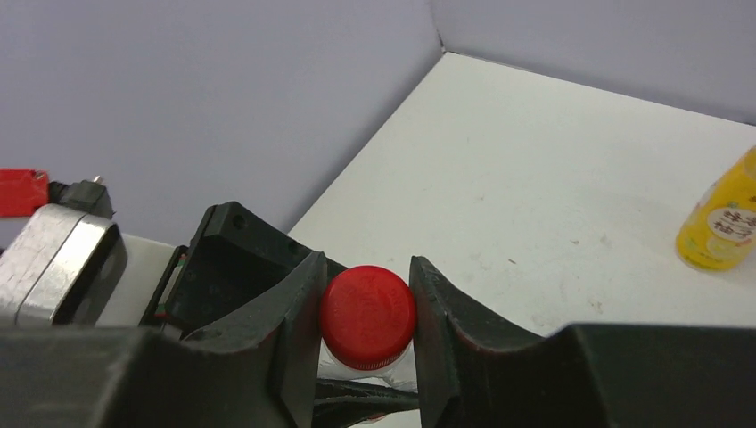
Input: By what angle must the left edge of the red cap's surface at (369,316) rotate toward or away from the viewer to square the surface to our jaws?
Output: turn it 1° away from the viewer
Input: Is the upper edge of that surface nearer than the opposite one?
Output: no
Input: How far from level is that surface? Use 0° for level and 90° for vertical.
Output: 24°
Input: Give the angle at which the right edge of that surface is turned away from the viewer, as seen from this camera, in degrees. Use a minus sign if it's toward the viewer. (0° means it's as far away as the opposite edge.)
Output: 1
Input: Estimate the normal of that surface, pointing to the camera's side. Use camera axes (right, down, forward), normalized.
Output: x=0.04, y=-0.44, z=-0.89
